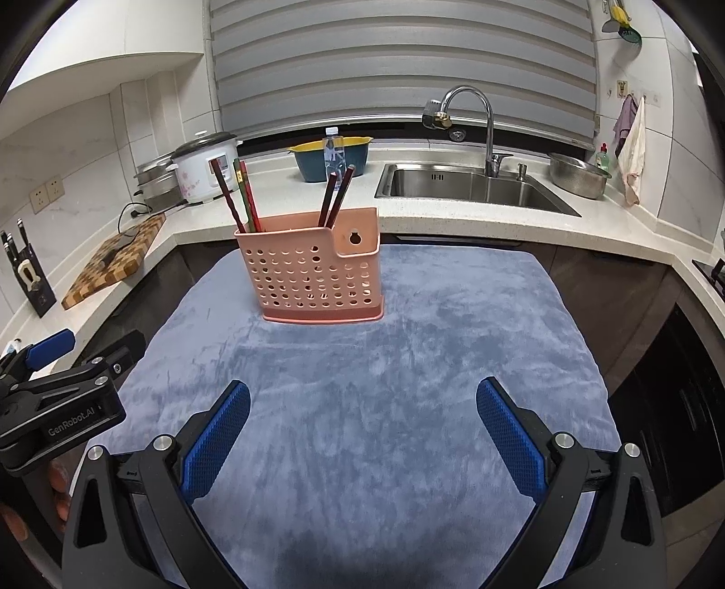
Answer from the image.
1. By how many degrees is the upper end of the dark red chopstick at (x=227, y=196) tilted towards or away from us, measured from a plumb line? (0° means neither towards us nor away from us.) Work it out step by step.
Ends: upper (x=212, y=159); lower (x=243, y=233)
Axis, lower to upper (right, down, forward): x=-0.24, y=-0.79, z=-0.56
Up: x=-0.10, y=-0.79, z=-0.61
Result: 6° away.
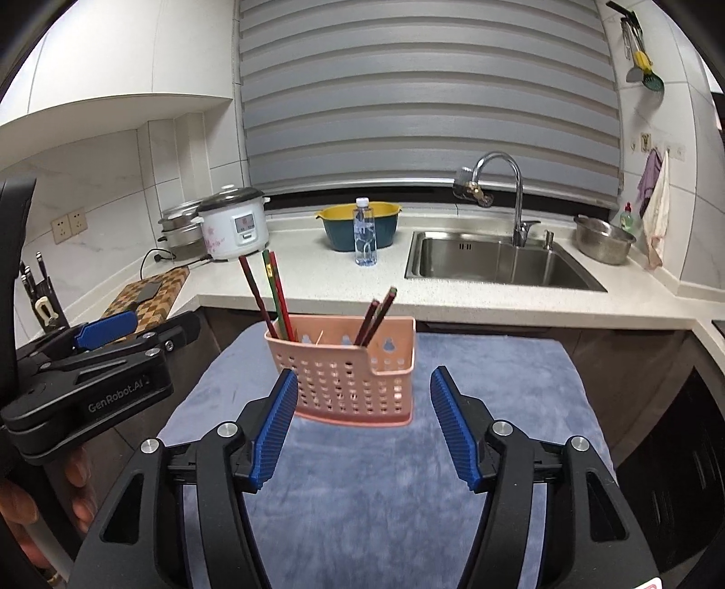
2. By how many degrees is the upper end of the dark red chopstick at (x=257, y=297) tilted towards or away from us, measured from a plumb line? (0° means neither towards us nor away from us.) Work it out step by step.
Ends: upper (x=241, y=255); lower (x=276, y=339)
Axis, lower to upper (right, down, forward): x=-0.24, y=-0.88, z=-0.40
Up: x=-0.09, y=-0.89, z=-0.45
Result: 6° away.
